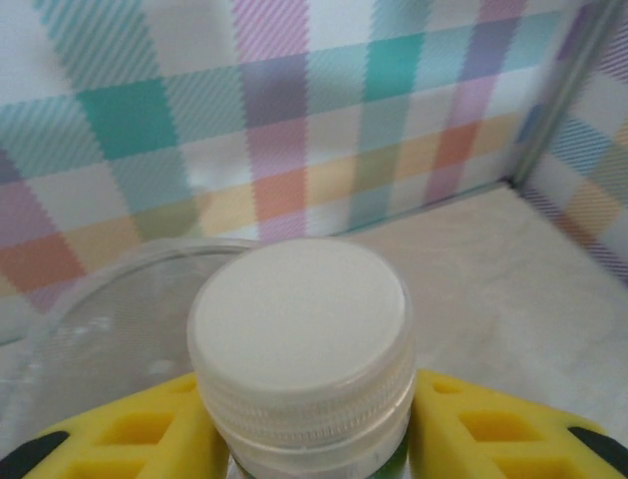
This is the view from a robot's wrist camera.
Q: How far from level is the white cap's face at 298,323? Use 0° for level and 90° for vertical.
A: 12°
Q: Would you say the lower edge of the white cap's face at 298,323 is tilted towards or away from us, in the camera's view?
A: Towards
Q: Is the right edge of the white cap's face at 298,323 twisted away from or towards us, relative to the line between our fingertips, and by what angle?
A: 4° towards
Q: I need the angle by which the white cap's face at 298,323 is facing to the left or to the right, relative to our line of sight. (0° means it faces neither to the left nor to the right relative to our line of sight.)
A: 8° left
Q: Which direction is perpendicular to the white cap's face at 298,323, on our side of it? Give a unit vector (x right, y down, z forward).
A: [-0.08, -0.79, -0.61]
